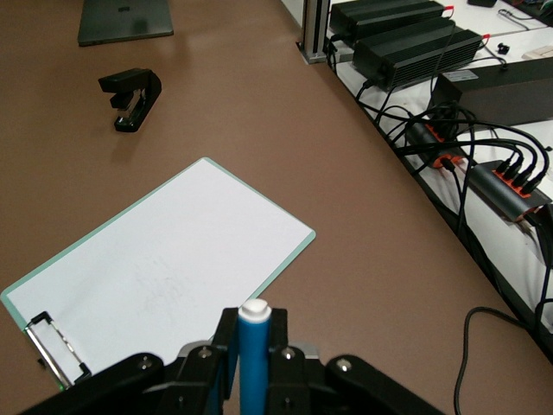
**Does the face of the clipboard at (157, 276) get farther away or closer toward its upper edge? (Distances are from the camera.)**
Farther away.

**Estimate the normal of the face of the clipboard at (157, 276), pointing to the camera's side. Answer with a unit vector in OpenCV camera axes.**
(0.01, -0.64, -0.77)

